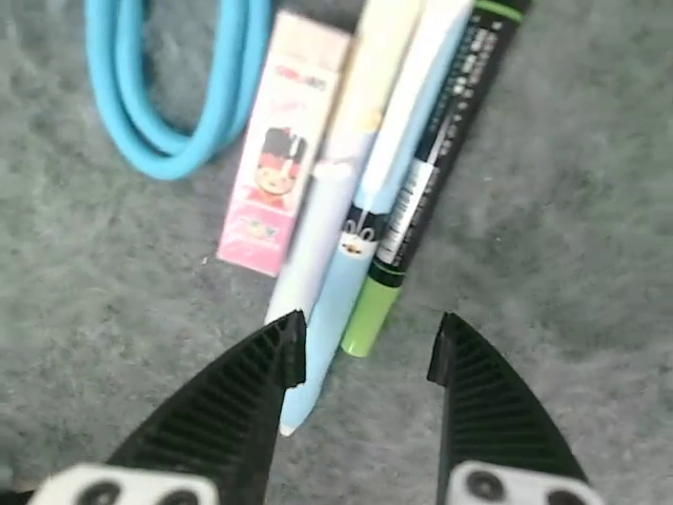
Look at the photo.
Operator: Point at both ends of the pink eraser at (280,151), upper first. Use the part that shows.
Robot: (317,22) and (245,269)
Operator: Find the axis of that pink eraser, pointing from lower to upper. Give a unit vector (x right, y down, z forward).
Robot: [0.32, -0.88, -0.35]
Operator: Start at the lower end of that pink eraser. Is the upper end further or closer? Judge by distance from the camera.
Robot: closer
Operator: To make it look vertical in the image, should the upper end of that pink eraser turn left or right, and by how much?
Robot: turn it 16 deg left
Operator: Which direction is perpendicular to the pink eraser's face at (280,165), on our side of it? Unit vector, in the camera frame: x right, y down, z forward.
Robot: [-0.02, 0.37, -0.93]
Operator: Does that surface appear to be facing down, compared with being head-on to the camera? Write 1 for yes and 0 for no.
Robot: 1
